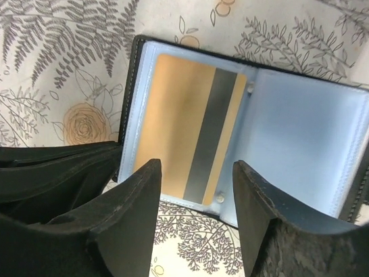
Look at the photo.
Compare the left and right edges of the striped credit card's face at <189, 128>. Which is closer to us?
The right edge.

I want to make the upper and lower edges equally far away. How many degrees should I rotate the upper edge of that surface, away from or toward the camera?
Turn it 9 degrees away from the camera.

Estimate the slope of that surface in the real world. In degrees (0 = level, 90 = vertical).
5 degrees.

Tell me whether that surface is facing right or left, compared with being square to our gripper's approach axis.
Left.

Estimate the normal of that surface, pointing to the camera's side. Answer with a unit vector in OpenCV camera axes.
[-0.22, 0.18, -0.96]

